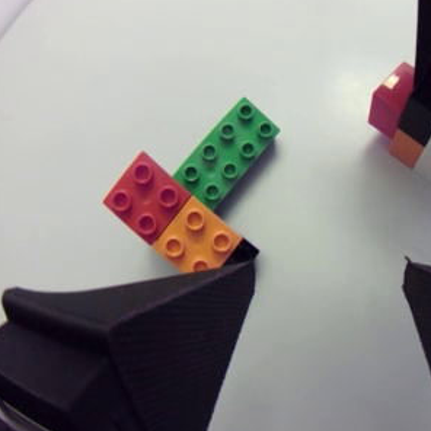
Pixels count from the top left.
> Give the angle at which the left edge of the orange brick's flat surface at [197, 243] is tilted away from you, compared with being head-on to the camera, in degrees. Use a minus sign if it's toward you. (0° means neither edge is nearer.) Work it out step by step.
Normal (right, down, forward): [0.05, 0.00, -1.00]
Result: 0
